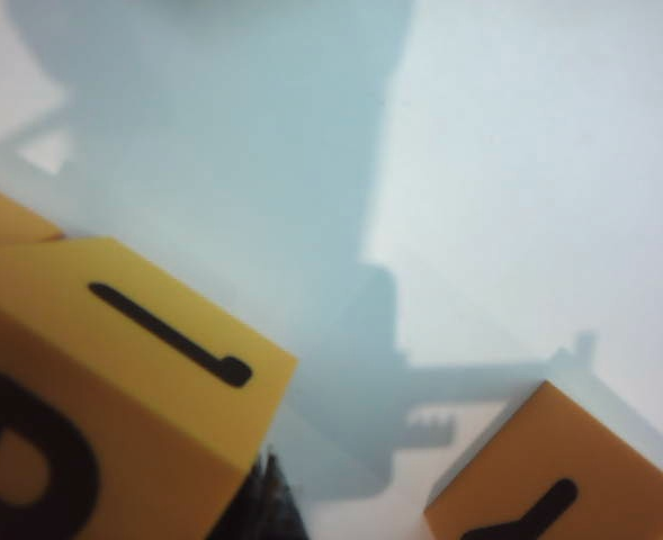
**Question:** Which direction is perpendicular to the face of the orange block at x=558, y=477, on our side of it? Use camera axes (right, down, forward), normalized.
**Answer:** x=-0.76, y=-0.61, z=-0.24

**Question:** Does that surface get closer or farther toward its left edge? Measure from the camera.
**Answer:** farther

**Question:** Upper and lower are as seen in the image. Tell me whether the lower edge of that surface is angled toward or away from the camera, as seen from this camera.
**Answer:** toward the camera

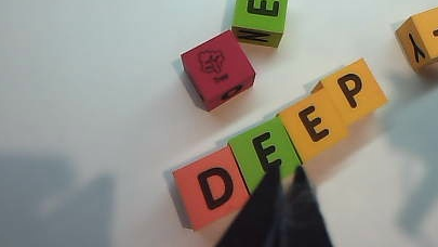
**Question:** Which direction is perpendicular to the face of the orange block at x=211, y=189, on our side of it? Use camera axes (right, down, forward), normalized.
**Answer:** x=0.00, y=-0.15, z=-0.99

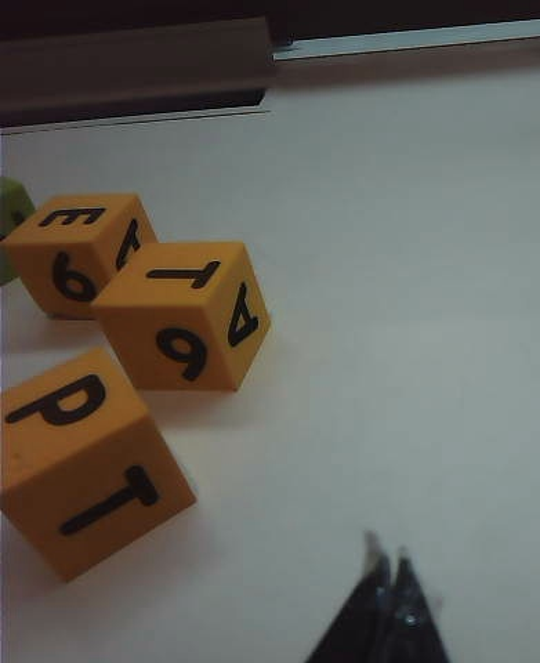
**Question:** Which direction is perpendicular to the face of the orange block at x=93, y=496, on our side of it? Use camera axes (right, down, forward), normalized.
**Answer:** x=0.45, y=0.43, z=-0.78

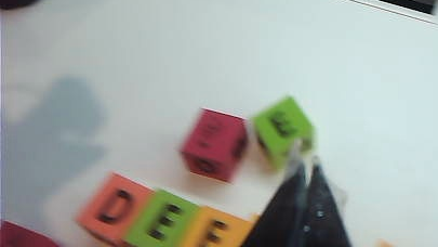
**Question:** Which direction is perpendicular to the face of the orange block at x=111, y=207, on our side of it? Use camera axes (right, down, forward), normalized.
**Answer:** x=-0.16, y=-0.49, z=-0.86

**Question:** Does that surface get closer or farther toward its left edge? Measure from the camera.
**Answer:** farther

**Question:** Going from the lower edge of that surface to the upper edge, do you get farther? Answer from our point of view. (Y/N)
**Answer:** Y

